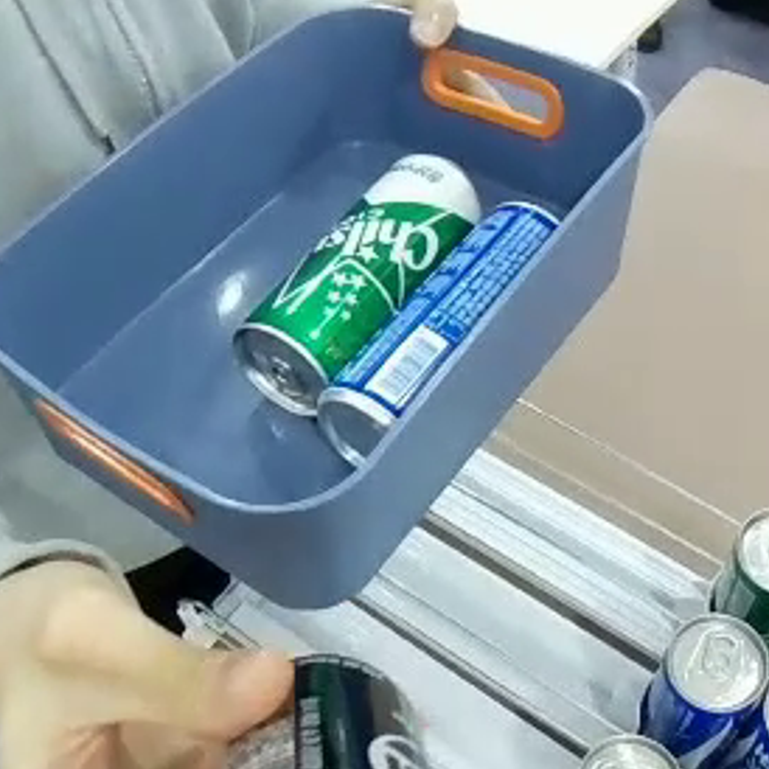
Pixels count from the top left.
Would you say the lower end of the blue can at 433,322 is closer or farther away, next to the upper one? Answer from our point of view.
closer
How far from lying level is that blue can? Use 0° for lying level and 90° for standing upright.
2 degrees
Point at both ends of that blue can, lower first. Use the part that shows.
328,443 and 538,201
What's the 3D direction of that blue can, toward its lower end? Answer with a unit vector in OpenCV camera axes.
(-0.57, 0.66, -0.49)
